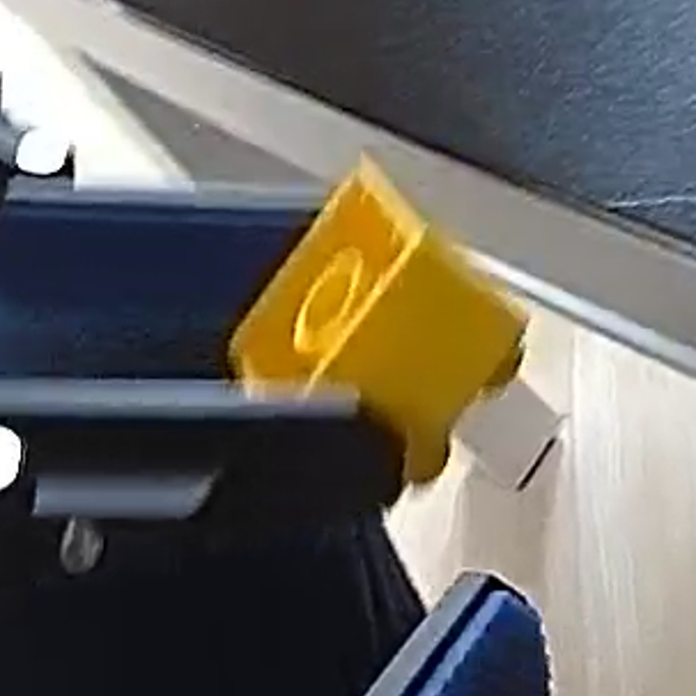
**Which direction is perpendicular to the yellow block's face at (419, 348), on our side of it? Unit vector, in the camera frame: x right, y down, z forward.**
(0.18, 0.32, -0.93)

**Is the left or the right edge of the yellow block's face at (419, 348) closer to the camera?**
left

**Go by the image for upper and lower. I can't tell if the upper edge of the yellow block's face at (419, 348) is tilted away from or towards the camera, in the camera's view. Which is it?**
towards

